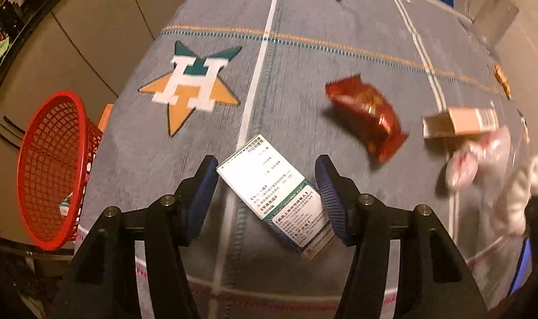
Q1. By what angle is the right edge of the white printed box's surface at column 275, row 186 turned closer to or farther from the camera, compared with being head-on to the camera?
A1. farther from the camera by 5°

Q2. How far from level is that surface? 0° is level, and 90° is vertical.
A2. 2°

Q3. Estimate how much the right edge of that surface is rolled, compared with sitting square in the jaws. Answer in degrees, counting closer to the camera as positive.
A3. -2

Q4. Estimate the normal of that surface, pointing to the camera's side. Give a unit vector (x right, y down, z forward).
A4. (0.06, -0.24, -0.97)

